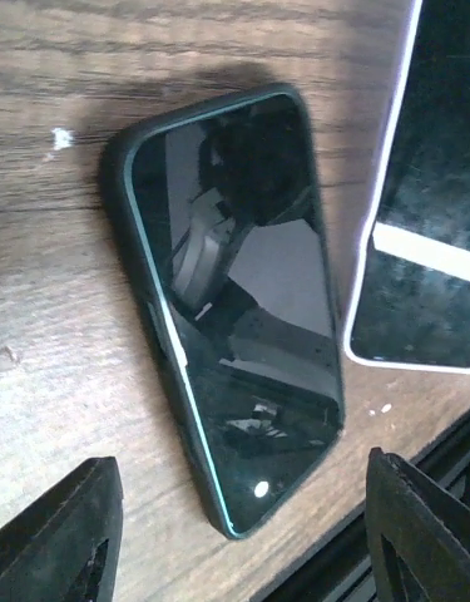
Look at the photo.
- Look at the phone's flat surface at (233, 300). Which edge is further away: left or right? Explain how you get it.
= Normal (right, down, forward): [0.68, 0.21, -0.70]
Result: the right edge
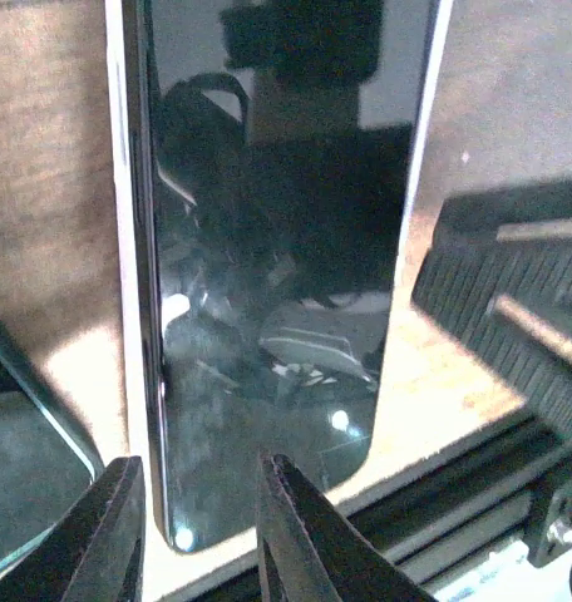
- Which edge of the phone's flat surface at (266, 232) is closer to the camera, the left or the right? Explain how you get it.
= Normal (right, down, forward): [0.57, 0.34, -0.74]
Result: the left edge
